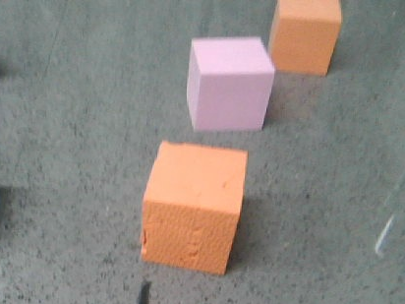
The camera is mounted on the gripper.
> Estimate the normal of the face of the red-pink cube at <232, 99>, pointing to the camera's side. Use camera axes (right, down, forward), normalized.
(0.12, 0.64, -0.76)
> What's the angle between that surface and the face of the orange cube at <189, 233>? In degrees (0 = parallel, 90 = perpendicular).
14 deg
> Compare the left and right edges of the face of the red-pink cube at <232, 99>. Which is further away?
the right edge
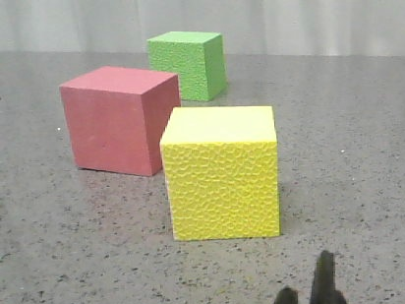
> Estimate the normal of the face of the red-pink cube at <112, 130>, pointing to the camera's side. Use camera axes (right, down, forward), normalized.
(-0.37, 0.35, -0.86)
